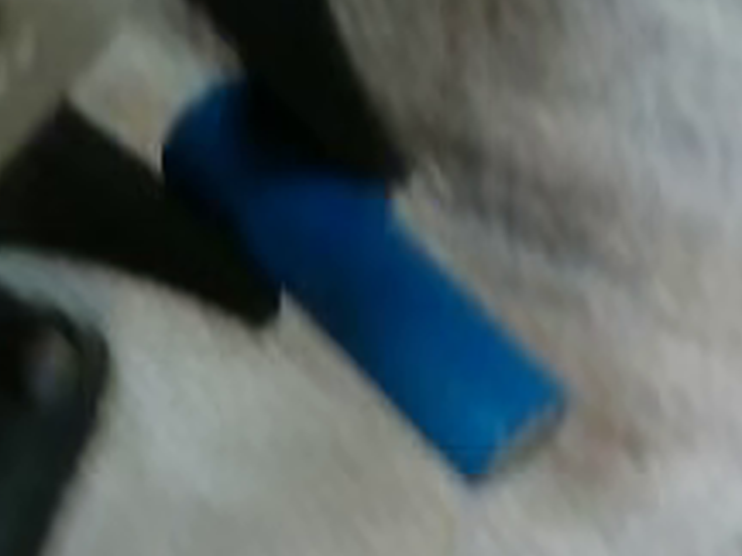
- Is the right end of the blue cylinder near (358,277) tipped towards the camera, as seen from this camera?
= Yep.
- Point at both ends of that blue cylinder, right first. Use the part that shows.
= (533,444) and (185,112)
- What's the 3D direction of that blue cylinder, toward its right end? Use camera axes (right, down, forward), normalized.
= x=0.67, y=0.65, z=-0.36
